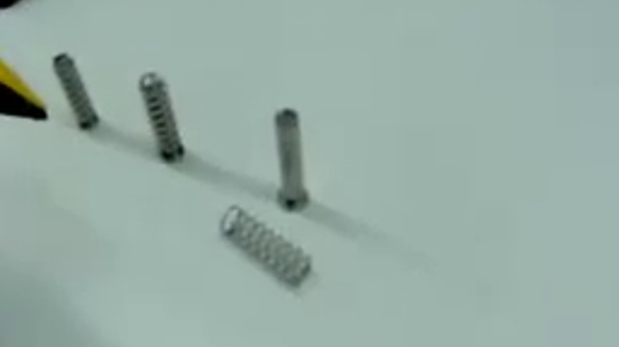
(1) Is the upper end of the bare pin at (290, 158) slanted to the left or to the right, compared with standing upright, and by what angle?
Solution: 1° right
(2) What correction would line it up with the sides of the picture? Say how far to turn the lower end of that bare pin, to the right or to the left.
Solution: Turn it 3° left
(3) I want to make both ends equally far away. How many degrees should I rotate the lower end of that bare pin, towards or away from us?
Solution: Turn it 45° towards us
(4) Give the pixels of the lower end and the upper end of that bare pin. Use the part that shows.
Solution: (292, 209) and (286, 108)
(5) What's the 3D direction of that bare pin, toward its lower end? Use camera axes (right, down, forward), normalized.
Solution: [0.02, 0.70, 0.72]
